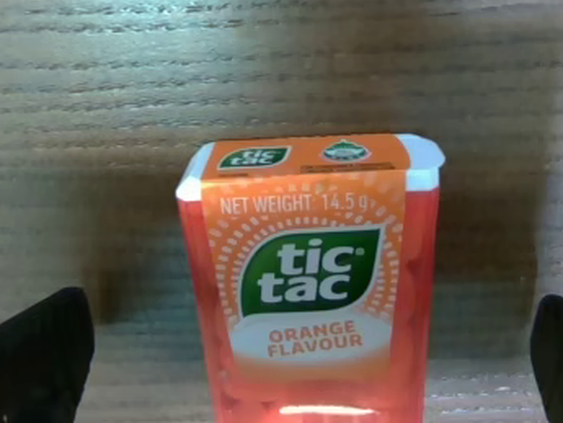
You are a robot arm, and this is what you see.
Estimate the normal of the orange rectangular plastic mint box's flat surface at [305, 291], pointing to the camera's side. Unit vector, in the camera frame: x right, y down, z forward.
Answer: x=-0.03, y=0.47, z=-0.88
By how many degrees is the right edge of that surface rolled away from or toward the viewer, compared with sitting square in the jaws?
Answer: Away by 4°
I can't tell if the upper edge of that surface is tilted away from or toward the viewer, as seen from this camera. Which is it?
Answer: Toward
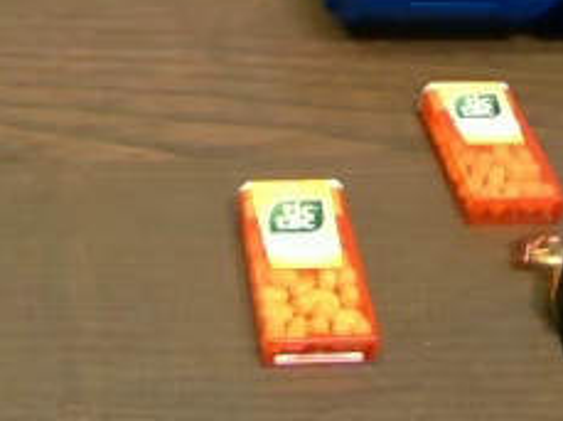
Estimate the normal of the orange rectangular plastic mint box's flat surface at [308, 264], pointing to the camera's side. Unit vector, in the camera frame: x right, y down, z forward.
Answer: x=0.11, y=-0.61, z=-0.79
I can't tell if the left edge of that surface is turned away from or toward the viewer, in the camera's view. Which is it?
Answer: Toward
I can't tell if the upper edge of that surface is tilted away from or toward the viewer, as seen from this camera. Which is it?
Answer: Away
